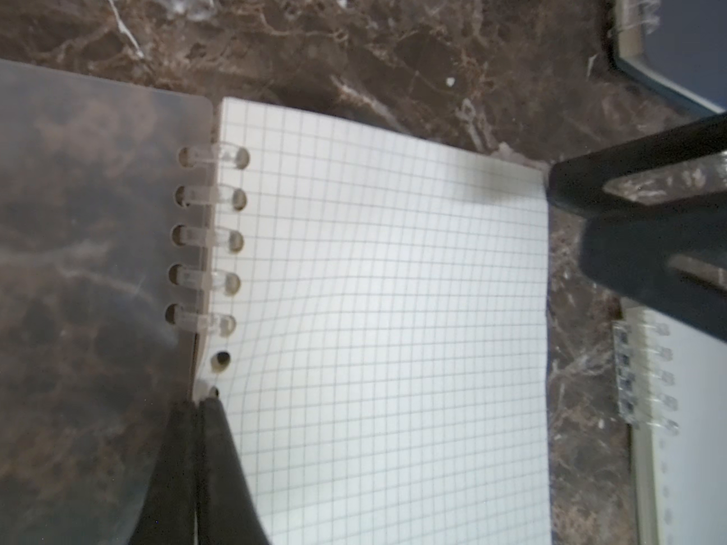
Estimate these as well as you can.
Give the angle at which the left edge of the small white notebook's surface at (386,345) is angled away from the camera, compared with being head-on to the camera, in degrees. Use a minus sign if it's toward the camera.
-48
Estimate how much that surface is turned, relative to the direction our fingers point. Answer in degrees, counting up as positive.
30
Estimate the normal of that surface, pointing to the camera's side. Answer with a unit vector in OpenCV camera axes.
(0.70, 0.07, -0.71)
